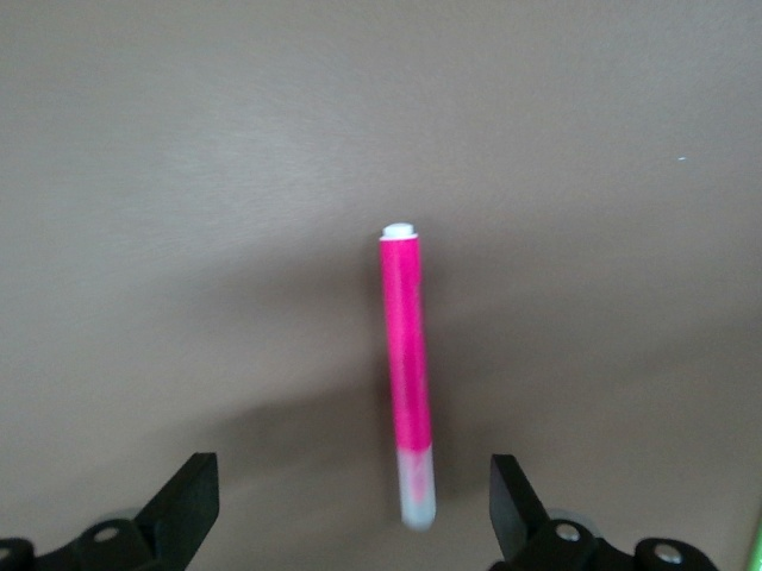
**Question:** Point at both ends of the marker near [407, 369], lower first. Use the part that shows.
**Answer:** [419, 530] and [397, 224]

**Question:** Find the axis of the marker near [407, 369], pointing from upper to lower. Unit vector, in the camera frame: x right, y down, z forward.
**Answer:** (0.08, 0.98, 0.18)

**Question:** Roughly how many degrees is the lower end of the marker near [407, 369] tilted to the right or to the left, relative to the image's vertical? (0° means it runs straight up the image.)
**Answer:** 4 degrees right

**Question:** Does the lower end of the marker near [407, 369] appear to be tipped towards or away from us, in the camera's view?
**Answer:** away

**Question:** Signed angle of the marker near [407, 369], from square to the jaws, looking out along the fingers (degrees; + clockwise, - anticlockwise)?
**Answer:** -3

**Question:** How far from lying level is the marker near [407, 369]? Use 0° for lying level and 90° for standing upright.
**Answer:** 1 degree

